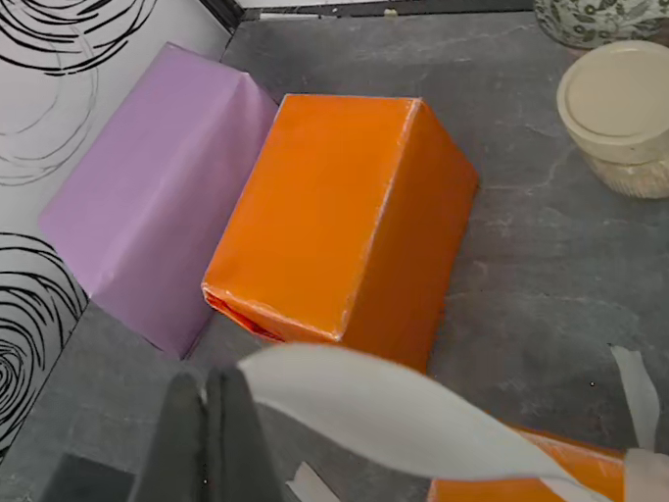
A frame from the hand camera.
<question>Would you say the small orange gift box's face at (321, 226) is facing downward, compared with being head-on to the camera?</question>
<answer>No.</answer>
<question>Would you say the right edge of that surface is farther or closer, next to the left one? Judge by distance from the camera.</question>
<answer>Closer.</answer>
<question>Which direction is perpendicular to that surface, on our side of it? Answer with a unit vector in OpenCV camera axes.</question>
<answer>(-0.50, -0.43, -0.75)</answer>
